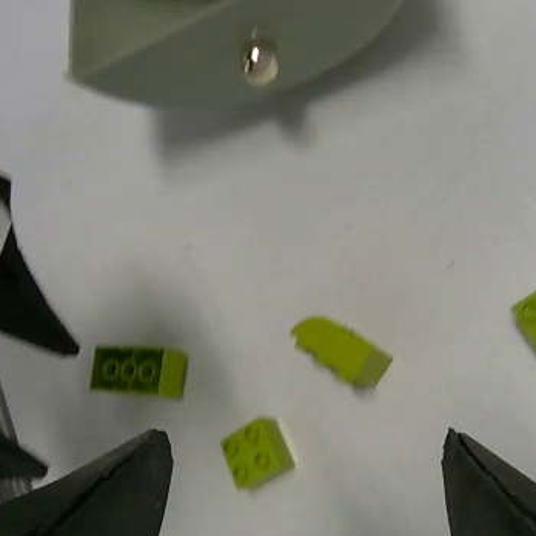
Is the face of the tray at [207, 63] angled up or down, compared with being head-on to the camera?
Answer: down
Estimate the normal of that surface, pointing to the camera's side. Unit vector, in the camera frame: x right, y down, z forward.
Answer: (0.04, 0.93, -0.36)
